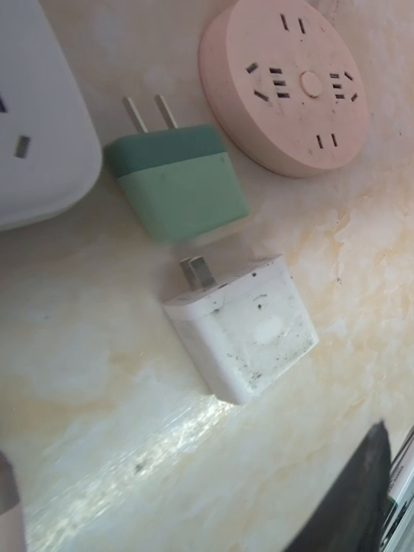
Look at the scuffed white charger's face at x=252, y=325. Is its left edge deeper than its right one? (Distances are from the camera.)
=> no
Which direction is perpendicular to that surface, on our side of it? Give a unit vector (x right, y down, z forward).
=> x=0.39, y=-0.02, z=-0.92
